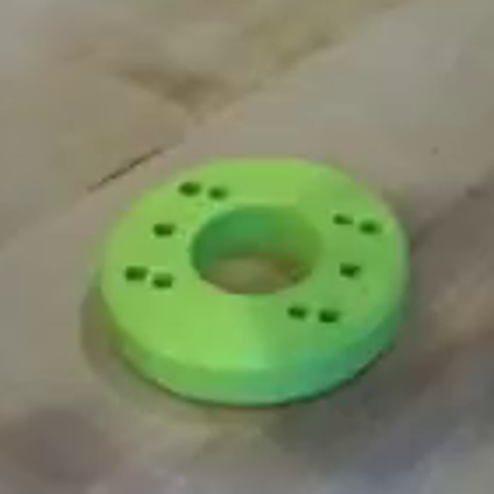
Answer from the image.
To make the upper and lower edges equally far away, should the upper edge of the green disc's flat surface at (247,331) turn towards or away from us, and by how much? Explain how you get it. Normal (right, down, forward): [-0.04, -0.71, -0.70]
Result: Turn it 42 degrees towards us.
